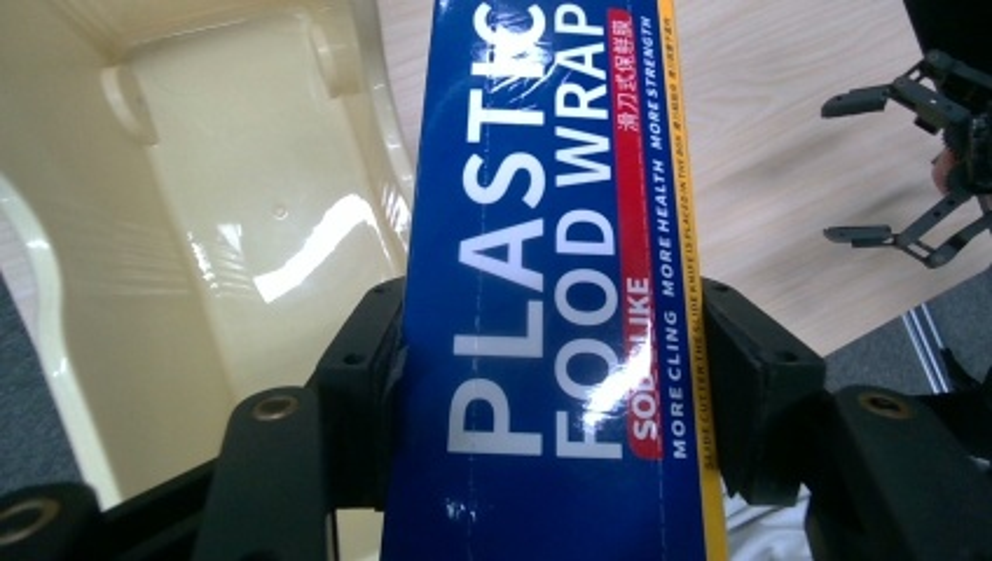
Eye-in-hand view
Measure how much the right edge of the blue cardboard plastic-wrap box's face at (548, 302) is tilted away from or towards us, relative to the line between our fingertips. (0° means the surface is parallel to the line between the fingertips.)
0°

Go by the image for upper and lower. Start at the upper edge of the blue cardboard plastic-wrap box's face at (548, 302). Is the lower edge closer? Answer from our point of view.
yes

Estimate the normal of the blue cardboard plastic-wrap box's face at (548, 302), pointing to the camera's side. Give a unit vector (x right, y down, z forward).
x=0.01, y=-0.32, z=-0.95

